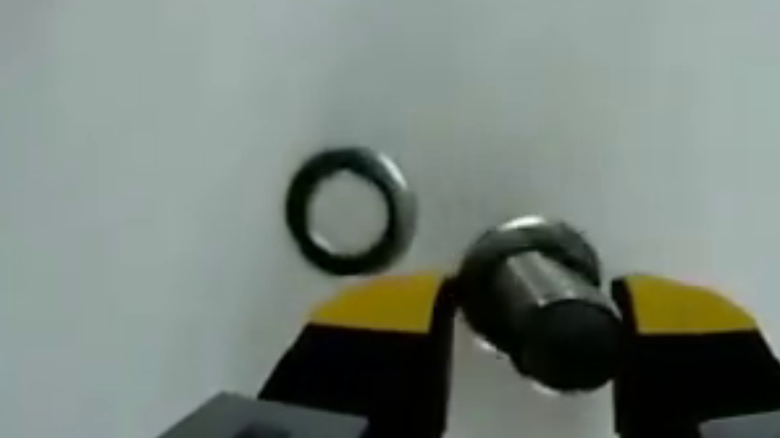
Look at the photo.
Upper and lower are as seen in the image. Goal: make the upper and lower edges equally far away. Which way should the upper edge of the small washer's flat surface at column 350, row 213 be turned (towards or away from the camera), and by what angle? Turn it 3 deg away from the camera.
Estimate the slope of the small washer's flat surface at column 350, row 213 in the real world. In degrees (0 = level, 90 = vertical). 1 deg.
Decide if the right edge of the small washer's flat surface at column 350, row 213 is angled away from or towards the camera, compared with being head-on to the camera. Towards the camera.
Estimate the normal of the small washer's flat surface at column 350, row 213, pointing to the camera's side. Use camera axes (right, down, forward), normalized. x=-0.11, y=0.07, z=-0.99
